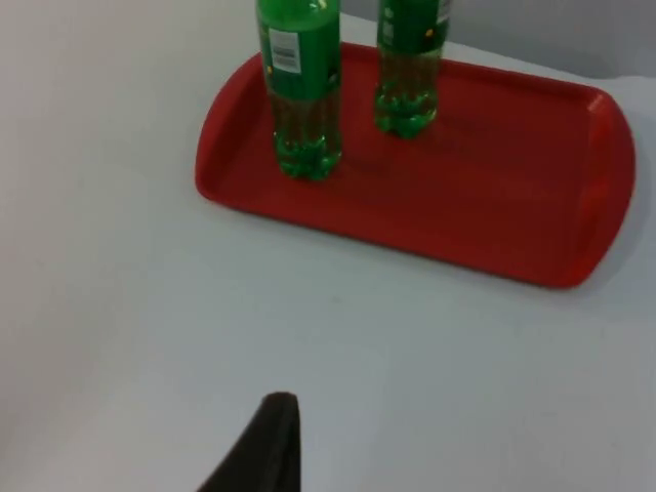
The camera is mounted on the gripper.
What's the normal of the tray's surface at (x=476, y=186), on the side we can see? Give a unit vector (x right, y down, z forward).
(-0.03, -0.62, -0.78)
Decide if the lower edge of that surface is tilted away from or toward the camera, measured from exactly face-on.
Toward the camera
